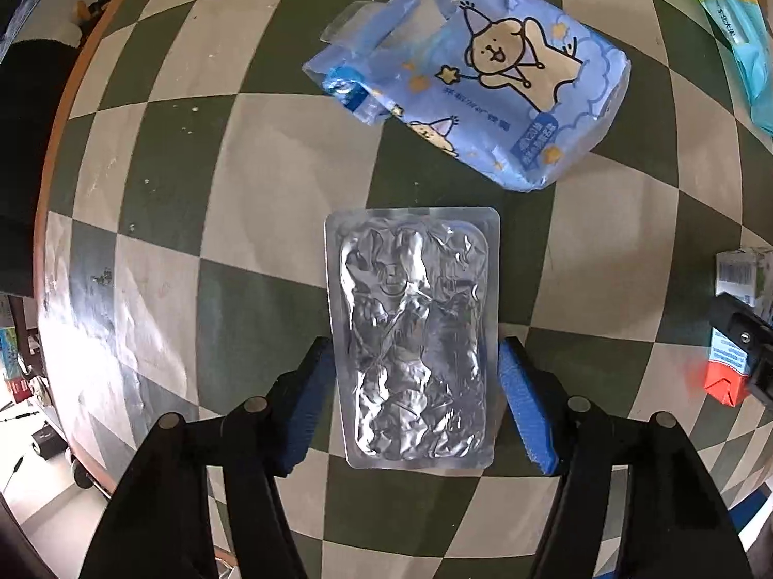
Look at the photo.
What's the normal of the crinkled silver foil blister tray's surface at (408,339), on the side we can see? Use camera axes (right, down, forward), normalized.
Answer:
(-0.08, 0.12, -0.99)
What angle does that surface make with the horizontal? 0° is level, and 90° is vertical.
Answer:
1 deg
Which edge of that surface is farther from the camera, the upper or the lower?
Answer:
Lower
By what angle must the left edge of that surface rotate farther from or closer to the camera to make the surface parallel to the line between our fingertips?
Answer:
0 deg
